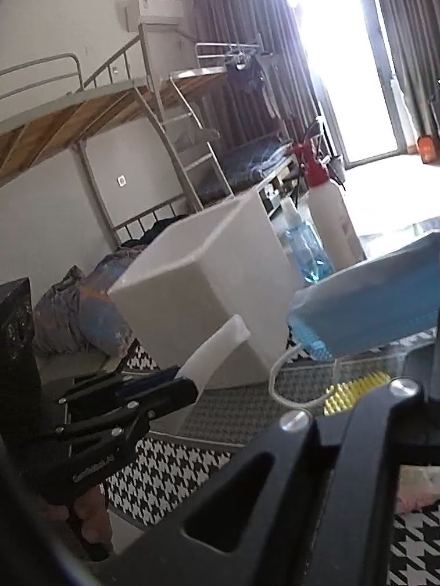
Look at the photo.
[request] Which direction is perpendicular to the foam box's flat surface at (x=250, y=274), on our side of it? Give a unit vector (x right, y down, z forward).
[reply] x=0.78, y=-0.20, z=-0.60
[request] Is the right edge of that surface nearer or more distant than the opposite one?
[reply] More distant.
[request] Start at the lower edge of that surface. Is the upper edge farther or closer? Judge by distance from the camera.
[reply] Farther.
